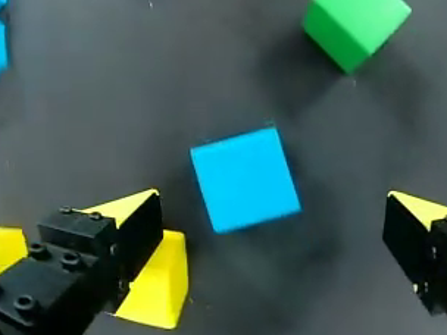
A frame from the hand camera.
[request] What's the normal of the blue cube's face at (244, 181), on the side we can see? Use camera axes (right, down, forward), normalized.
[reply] [-0.10, 0.05, -0.99]
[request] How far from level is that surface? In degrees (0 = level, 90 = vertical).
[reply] 1°
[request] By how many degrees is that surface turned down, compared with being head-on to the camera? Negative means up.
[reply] 5
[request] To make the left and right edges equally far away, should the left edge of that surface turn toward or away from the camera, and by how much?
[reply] turn it toward the camera by 2°
